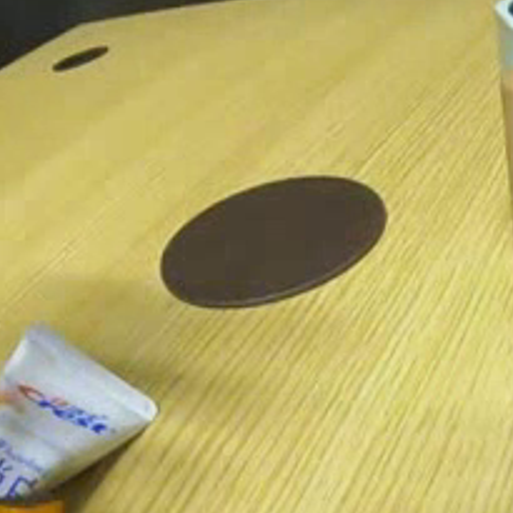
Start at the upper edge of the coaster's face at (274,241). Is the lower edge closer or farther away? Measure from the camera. closer
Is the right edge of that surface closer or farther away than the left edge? closer
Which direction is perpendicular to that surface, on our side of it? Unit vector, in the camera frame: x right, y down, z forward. x=-0.31, y=-0.79, z=-0.53
